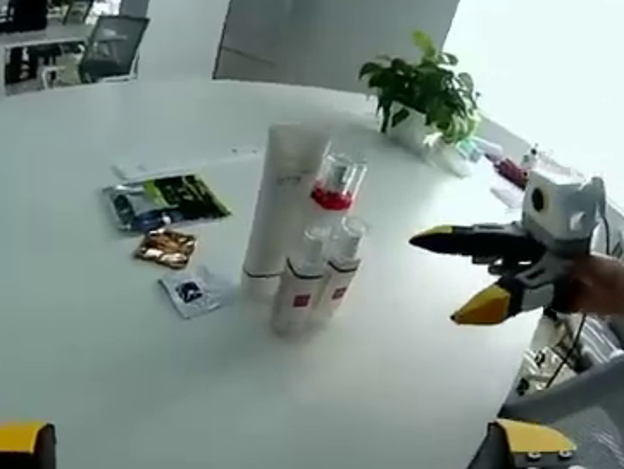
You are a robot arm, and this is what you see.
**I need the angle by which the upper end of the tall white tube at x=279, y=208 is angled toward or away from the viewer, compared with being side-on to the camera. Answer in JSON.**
{"direction": "toward", "degrees": 29}

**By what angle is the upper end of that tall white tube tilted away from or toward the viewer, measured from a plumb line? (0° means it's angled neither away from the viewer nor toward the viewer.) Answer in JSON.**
{"direction": "away", "degrees": 2}

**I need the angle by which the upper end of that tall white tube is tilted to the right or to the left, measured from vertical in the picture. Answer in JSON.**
{"direction": "right", "degrees": 16}

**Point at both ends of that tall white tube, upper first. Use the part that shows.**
x=304, y=123 and x=254, y=294

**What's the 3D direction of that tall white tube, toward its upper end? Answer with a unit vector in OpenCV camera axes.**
[0.30, -0.82, -0.49]

